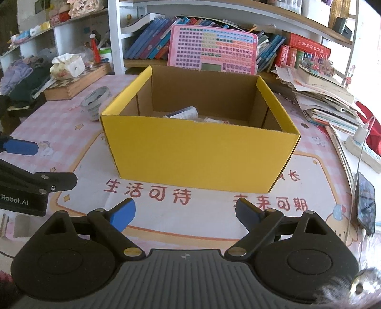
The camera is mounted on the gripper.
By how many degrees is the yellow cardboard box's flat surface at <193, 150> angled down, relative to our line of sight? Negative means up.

43

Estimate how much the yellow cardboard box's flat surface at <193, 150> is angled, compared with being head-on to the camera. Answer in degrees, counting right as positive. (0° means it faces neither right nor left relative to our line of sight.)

-6

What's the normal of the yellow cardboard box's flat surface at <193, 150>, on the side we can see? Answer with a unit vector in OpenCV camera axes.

(-0.09, 0.69, -0.71)

